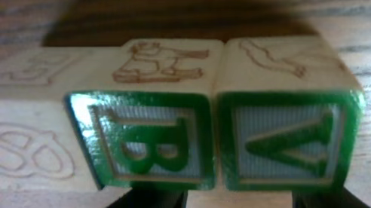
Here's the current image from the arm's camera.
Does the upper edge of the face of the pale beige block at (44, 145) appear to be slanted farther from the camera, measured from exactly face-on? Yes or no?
No
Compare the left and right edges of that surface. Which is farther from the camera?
The left edge
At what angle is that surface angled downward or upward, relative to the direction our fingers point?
Downward by 1°
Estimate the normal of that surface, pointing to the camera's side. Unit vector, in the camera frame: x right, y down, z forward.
[-0.29, 0.54, -0.79]
